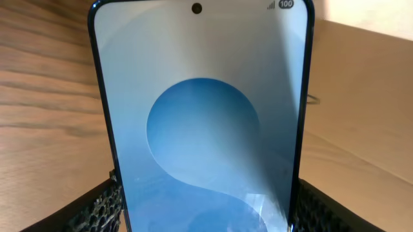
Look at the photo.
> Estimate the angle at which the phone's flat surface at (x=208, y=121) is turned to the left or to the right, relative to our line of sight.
2 degrees left.
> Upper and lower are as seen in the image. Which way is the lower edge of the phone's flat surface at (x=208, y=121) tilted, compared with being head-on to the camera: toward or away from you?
Away.
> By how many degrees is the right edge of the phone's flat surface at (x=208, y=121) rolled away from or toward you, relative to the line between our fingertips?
2 degrees toward.
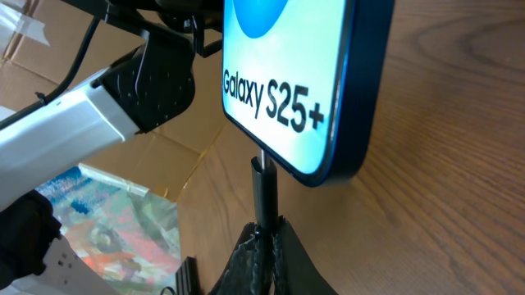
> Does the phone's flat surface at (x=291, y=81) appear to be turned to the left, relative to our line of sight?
Yes.
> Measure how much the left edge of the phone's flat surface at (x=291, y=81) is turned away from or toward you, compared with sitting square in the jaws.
64 degrees away.
